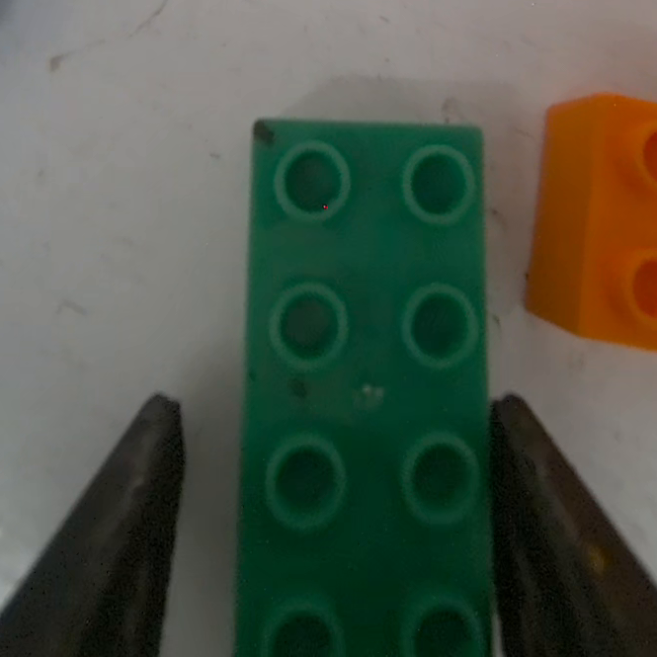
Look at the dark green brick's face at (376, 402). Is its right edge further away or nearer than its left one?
Further away
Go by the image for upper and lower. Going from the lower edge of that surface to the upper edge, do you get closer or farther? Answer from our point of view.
Closer
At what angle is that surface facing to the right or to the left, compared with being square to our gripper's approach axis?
7 degrees right
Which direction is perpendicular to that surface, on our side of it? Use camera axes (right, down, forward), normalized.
[0.09, 0.18, -0.98]
